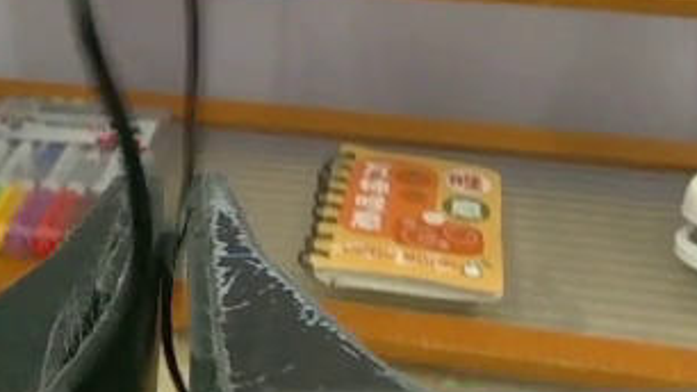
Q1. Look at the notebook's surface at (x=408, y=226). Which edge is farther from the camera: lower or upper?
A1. upper

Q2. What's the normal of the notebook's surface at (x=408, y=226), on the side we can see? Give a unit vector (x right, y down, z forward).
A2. (0.09, -0.86, -0.51)

